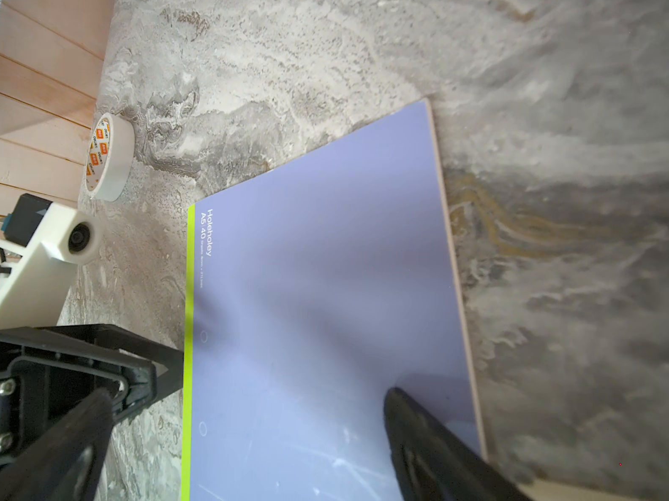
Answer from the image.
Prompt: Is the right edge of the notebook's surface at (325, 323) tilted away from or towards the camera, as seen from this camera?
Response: Towards the camera.

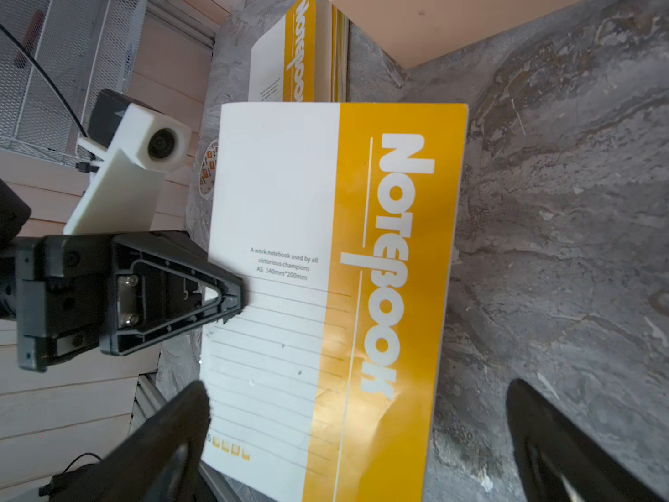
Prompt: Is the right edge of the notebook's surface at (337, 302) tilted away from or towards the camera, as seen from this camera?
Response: Towards the camera.

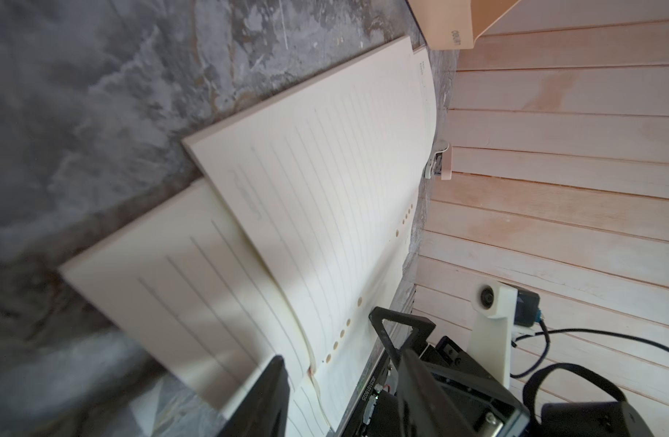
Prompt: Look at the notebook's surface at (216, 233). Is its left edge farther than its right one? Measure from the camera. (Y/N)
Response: N

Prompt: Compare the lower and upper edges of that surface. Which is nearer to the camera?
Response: The upper edge.

